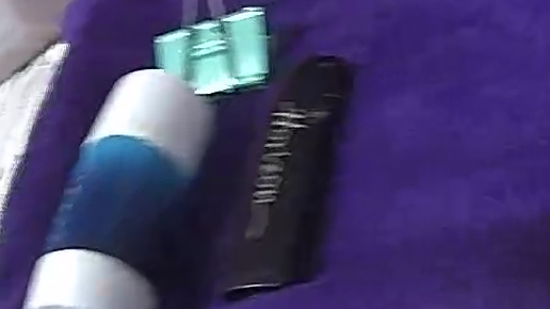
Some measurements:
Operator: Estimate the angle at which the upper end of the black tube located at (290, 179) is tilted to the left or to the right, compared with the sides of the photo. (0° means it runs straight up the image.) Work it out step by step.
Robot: Ends: upper (324, 53); lower (267, 308)
Result: to the right by 12 degrees
